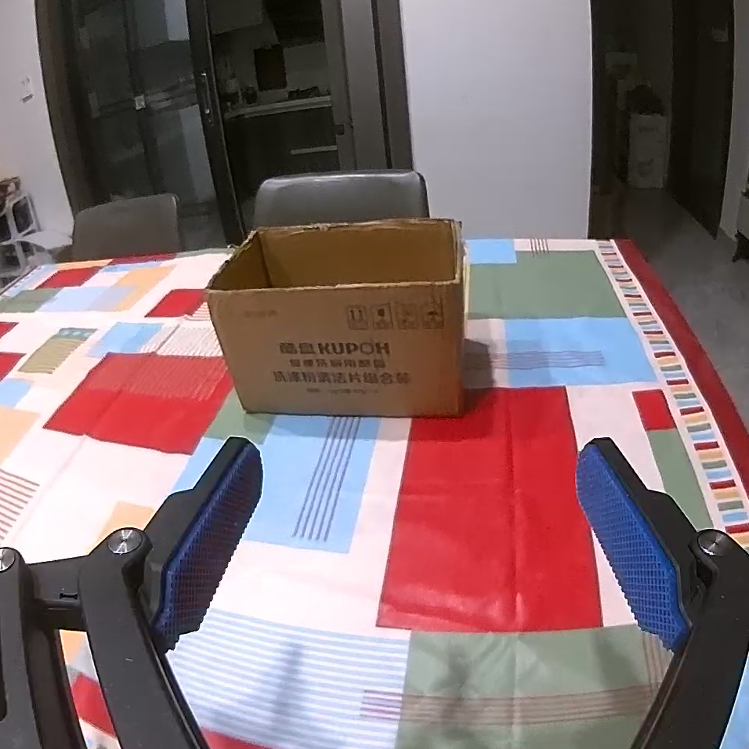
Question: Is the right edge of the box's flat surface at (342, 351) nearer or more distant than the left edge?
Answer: nearer

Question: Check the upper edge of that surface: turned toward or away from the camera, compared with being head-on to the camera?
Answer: toward the camera

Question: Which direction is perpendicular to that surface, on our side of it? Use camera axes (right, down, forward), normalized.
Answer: [-0.15, 0.65, -0.75]

